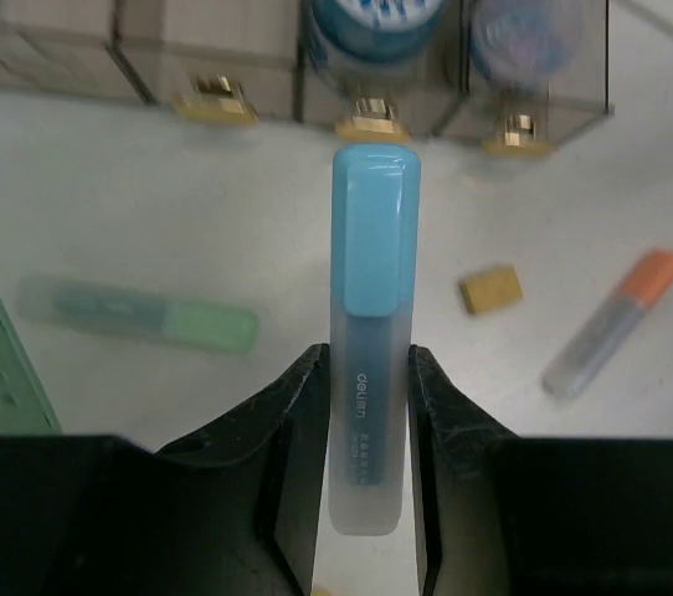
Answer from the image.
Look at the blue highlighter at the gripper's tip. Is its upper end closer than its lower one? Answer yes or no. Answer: Yes
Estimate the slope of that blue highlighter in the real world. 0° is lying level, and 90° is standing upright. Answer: 14°
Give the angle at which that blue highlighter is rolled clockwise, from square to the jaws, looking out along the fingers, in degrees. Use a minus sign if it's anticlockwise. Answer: 2
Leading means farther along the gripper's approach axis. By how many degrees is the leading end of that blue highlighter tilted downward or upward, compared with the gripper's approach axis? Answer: Up by 52°
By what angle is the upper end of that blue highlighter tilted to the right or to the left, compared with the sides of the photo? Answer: Right by 1°
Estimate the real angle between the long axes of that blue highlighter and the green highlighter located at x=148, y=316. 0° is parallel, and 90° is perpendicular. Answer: 81°
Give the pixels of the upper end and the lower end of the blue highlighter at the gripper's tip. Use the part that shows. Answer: x=374, y=144 and x=365, y=535
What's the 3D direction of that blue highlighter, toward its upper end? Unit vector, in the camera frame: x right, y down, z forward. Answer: x=0.01, y=-0.98, z=-0.22
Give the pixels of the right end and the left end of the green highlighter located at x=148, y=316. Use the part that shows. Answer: x=257, y=335 and x=17, y=293
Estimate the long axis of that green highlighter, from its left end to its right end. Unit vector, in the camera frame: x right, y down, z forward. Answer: x=0.98, y=0.18, z=-0.04
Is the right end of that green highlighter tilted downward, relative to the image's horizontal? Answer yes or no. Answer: Yes
